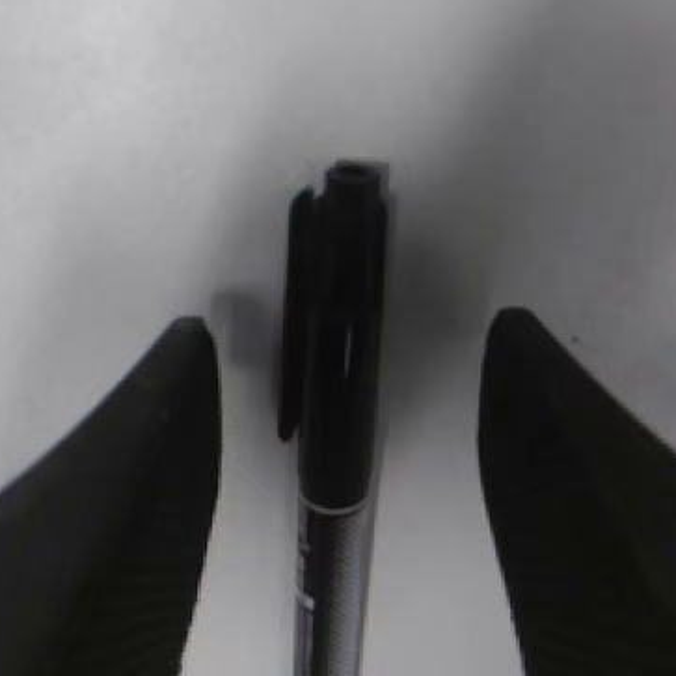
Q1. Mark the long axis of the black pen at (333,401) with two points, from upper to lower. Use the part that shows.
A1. (335,162) and (331,675)

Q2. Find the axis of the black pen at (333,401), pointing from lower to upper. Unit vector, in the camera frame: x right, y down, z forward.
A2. x=0.00, y=-0.90, z=-0.44

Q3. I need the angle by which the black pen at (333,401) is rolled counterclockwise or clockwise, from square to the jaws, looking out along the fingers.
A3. Clockwise by 1°

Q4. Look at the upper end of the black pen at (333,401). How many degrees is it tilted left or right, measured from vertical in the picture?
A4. 0°

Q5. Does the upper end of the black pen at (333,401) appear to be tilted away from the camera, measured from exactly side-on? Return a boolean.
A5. False

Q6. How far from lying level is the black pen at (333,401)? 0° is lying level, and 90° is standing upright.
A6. 2°

